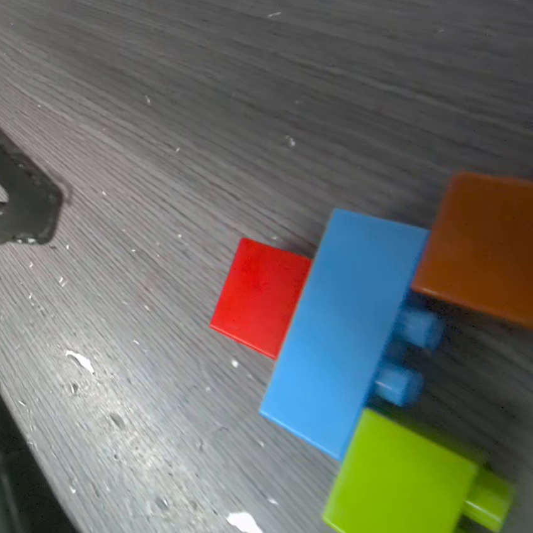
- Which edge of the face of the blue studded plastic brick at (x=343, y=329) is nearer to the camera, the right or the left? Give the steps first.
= Normal (right, down, forward): (-0.31, -0.12, -0.94)
Result: the right edge
